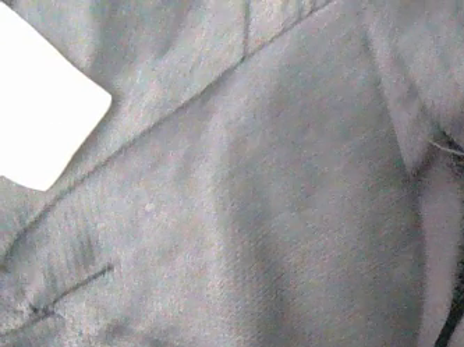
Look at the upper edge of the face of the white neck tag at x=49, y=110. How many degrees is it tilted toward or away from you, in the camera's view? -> 11 degrees toward
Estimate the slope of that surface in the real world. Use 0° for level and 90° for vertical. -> 1 degree
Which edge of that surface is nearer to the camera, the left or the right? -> right
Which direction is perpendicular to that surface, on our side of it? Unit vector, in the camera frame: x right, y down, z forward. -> (-0.18, 0.23, -0.96)
